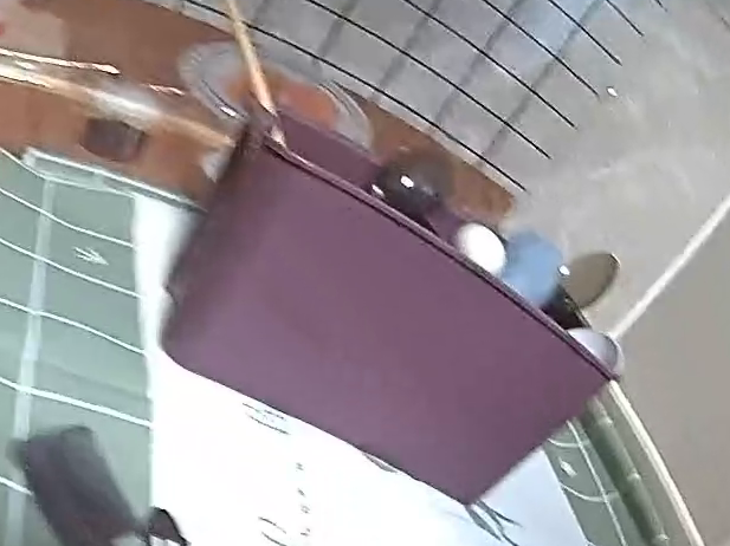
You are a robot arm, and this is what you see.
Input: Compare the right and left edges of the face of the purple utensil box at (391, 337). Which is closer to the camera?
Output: the left edge
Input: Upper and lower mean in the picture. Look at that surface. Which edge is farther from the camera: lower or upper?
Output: the lower edge
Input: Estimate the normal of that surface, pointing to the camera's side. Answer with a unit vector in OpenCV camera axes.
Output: x=0.15, y=0.47, z=-0.87
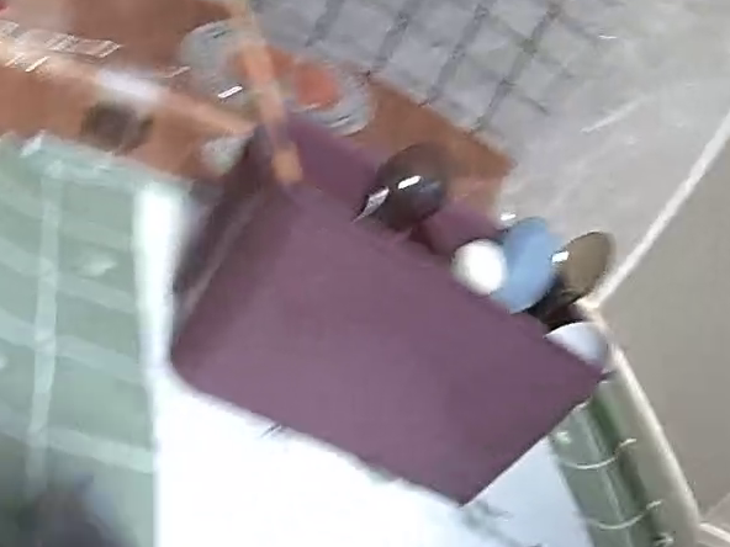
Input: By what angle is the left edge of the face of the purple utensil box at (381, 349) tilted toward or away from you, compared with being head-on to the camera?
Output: 12° toward me
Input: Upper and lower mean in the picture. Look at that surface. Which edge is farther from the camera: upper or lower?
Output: the lower edge
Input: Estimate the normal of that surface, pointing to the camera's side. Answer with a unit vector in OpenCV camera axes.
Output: x=0.16, y=0.57, z=-0.80
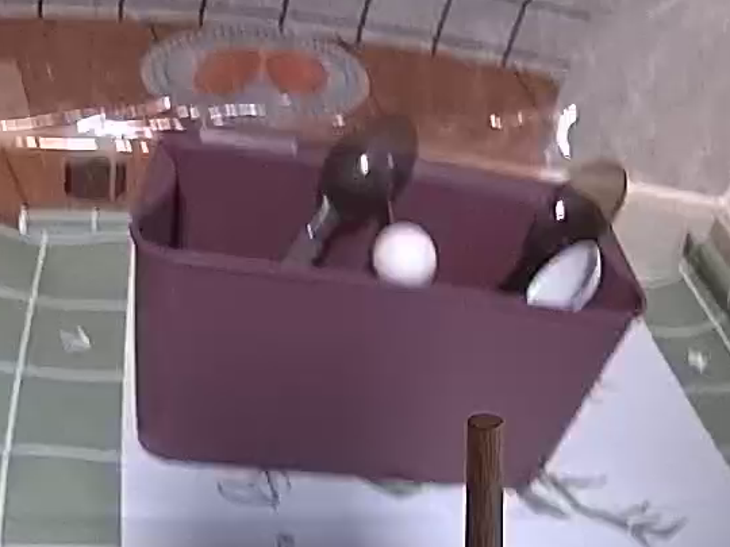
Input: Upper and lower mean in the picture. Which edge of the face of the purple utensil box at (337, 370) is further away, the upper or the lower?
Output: the lower edge
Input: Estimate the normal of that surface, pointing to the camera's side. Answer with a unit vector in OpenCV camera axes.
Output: x=0.06, y=0.61, z=-0.79
